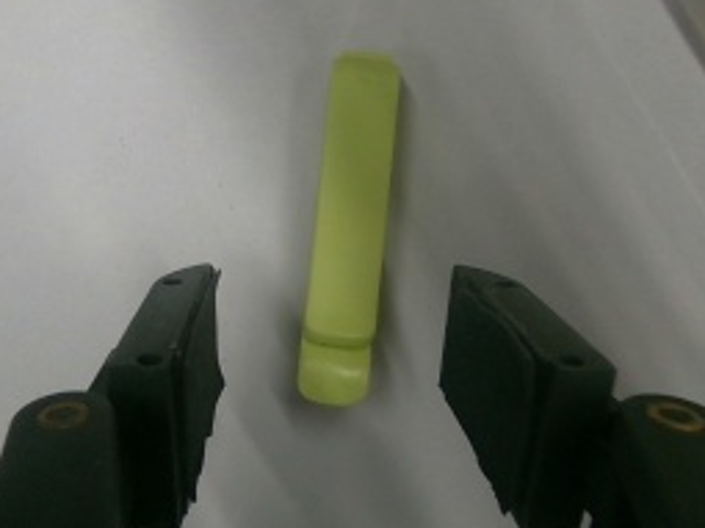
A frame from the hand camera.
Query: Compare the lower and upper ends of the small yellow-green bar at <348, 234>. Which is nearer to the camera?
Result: Lower.
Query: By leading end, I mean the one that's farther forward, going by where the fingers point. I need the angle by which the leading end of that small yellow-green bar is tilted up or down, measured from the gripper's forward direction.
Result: 69 deg up.
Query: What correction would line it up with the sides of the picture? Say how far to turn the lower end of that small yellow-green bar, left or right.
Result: Turn it 6 deg right.
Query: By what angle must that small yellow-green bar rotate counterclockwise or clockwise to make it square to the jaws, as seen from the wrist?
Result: Turn it 7 deg counterclockwise.
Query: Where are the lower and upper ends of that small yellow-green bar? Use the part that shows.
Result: <329, 404> and <368, 53>
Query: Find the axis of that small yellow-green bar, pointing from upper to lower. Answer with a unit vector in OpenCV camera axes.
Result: x=-0.10, y=0.99, z=-0.13
